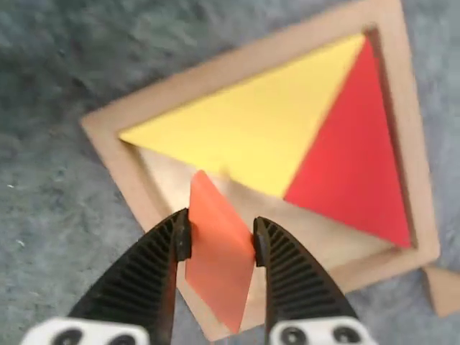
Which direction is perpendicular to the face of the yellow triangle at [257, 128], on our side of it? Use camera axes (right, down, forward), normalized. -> [0.12, 0.37, -0.92]
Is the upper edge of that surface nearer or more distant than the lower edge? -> nearer
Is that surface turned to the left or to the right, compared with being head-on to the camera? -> right
